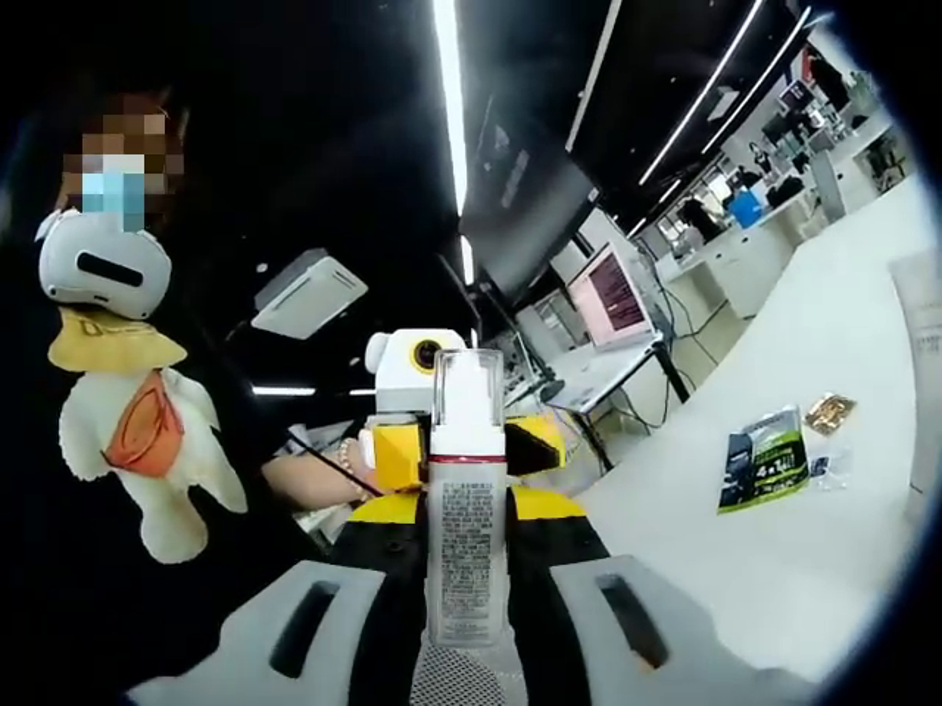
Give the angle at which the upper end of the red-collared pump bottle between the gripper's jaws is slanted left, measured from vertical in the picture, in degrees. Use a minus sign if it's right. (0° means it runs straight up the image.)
0

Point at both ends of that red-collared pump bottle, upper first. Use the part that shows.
(467,350) and (466,647)

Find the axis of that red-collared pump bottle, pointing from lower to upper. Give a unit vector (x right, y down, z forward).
(0.00, -0.94, 0.34)

